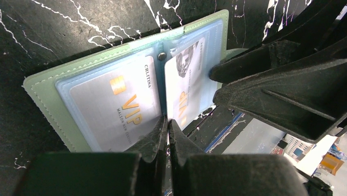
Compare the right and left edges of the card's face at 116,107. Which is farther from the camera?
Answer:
the right edge
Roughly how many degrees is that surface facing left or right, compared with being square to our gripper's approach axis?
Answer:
39 degrees right
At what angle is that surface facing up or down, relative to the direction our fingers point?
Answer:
18 degrees up
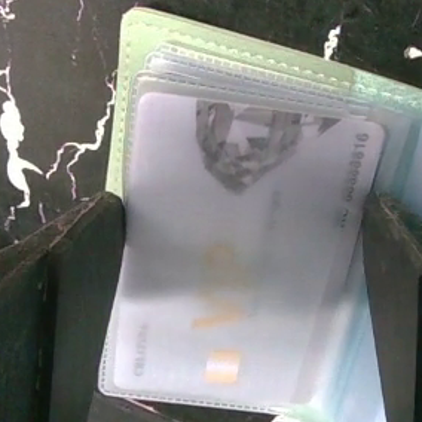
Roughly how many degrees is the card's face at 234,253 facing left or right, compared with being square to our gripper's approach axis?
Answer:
3 degrees left
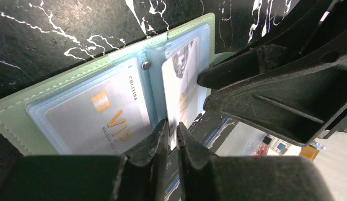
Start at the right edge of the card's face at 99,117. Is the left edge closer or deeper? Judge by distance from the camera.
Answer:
closer
